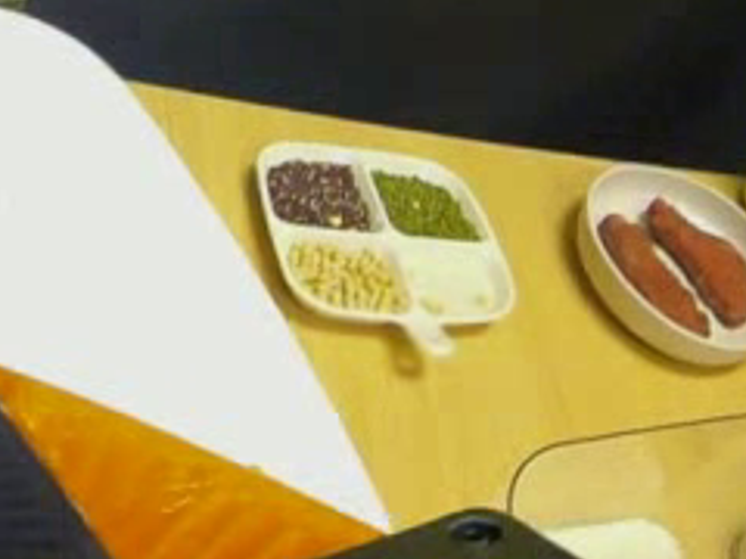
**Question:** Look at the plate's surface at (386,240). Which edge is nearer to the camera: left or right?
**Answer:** Left.

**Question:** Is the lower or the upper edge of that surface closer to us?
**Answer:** Lower.

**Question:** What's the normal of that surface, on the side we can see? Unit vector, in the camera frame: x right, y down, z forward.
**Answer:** x=0.40, y=-0.67, z=-0.63

